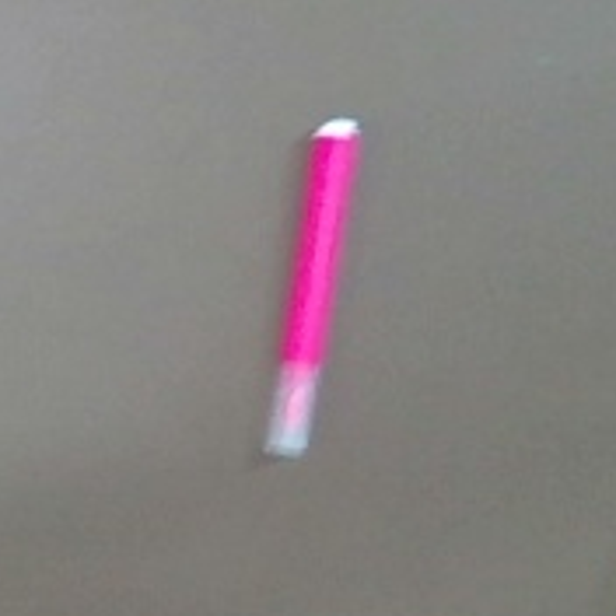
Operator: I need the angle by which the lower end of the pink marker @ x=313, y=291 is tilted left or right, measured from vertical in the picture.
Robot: Left by 9 degrees.
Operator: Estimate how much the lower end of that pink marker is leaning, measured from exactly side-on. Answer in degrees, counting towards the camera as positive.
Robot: 1
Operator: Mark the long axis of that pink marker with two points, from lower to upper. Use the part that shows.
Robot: x=285, y=457 and x=341, y=119
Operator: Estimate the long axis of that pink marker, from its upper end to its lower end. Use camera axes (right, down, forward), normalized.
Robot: x=-0.14, y=0.99, z=0.00
